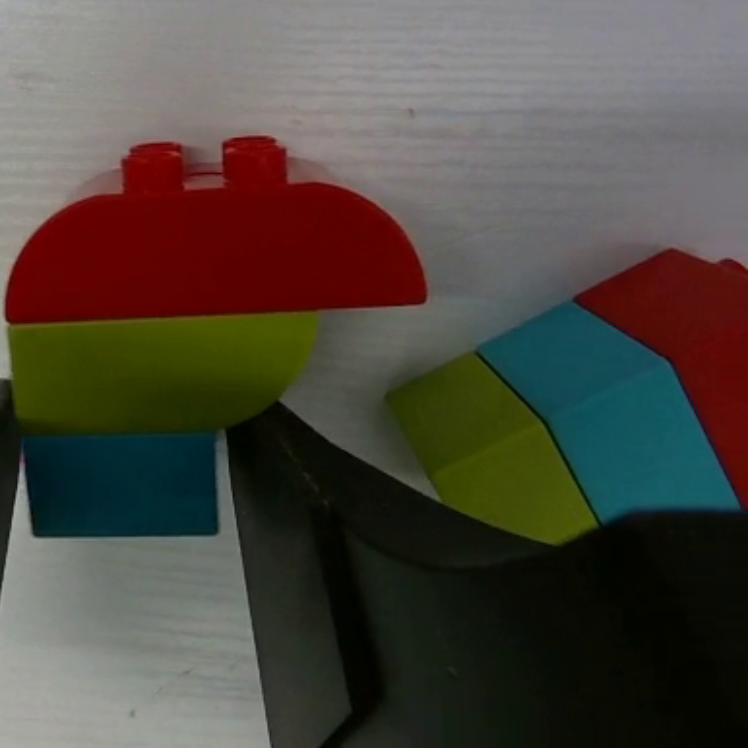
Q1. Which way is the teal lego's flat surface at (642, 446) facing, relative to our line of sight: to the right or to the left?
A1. To the right

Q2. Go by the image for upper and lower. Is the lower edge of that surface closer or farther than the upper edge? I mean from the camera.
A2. Farther

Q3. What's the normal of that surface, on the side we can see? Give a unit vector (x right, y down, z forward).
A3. [0.20, 0.33, -0.92]

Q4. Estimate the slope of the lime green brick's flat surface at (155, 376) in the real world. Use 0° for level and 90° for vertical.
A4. 10 deg

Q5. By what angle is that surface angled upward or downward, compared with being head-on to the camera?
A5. 32 deg downward

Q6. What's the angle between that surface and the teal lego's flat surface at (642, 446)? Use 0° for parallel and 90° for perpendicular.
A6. 13 deg

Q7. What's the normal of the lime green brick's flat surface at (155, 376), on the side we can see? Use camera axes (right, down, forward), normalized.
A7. [0.19, 0.53, -0.83]

